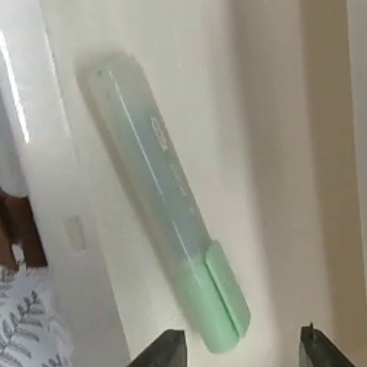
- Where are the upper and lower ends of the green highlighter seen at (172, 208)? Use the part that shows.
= (104, 58) and (235, 347)
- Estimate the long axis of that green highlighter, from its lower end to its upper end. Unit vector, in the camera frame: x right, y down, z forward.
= x=-0.39, y=-0.91, z=-0.16
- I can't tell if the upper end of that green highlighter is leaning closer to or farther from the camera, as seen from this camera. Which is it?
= closer
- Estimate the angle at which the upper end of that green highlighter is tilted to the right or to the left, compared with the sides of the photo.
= 24° left
